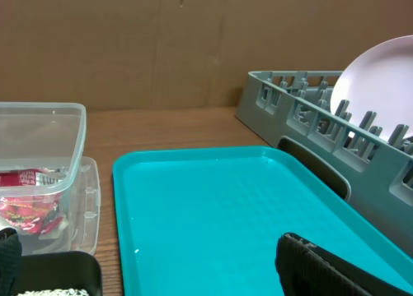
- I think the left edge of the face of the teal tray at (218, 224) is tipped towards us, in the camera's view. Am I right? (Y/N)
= Y
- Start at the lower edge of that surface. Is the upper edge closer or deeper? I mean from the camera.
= deeper
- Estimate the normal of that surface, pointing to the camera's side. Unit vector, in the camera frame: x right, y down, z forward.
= (0.16, -0.86, -0.48)
